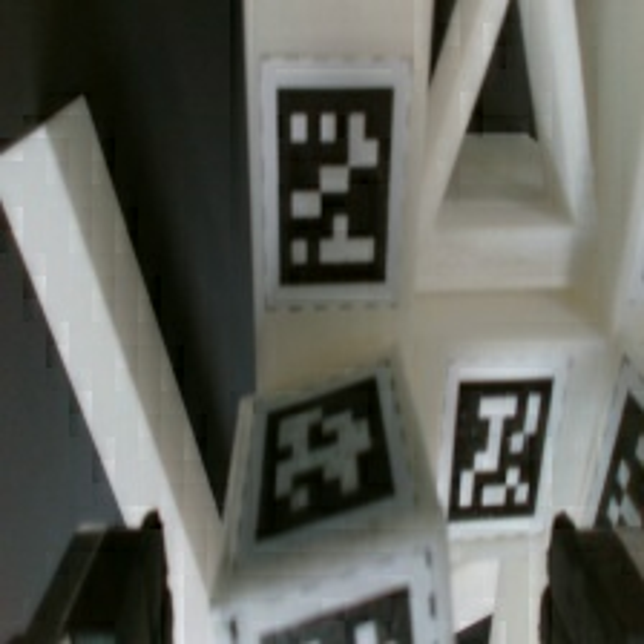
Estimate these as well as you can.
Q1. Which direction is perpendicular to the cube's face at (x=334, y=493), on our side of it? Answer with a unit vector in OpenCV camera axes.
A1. x=-0.19, y=-0.90, z=-0.39

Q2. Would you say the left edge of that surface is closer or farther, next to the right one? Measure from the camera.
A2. Farther

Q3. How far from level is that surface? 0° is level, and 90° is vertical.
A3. 87°

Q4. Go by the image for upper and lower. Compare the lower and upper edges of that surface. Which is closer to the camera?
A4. Lower

